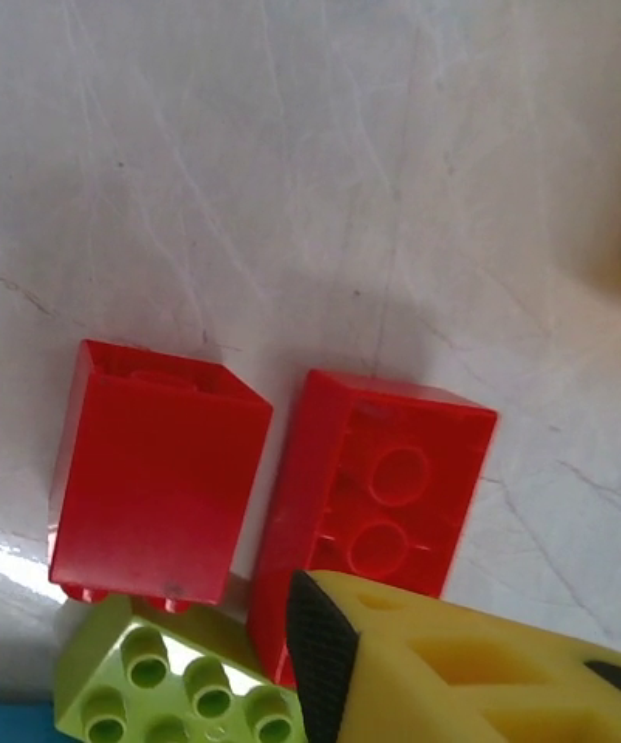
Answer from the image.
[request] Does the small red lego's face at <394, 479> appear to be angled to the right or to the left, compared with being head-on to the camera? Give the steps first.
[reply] Normal (right, down, forward): x=0.38, y=0.25, z=-0.89
Result: to the right
